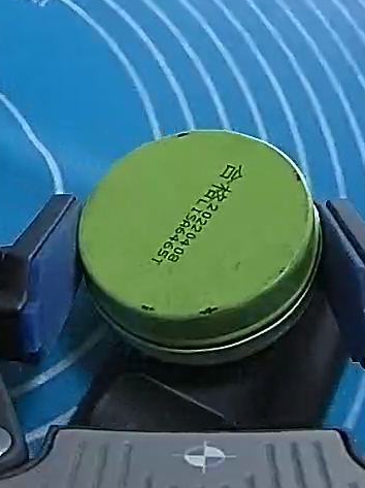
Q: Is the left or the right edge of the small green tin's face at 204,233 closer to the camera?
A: The right edge
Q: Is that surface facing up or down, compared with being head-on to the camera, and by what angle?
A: Up by 30°
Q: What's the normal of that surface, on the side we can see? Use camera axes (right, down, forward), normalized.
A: (-0.15, -0.49, -0.86)
